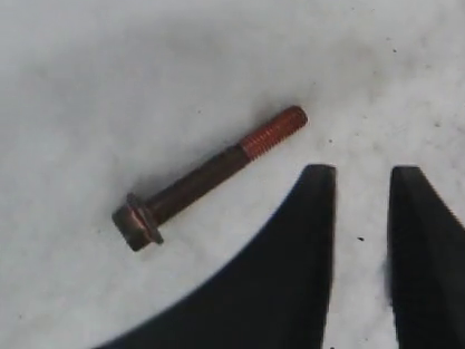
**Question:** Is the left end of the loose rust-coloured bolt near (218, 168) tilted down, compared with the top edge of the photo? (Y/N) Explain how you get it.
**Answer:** Ends: left (121, 234); right (304, 111)
Result: Y

